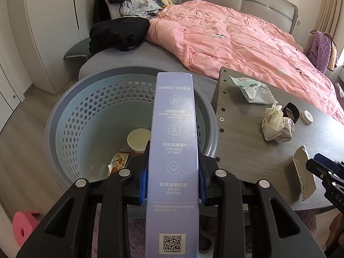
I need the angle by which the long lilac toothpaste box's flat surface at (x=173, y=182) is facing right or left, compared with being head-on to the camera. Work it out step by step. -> Normal (right, down, forward): x=0.02, y=-0.47, z=-0.88
Result: right by 2°
